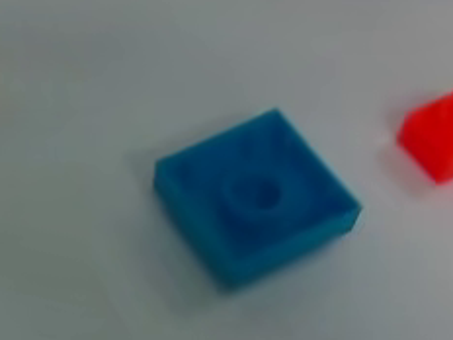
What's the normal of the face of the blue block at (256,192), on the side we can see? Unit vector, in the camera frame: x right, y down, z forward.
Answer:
x=0.13, y=-0.58, z=-0.80
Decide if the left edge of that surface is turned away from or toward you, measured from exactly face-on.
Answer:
toward
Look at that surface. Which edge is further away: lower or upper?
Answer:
upper
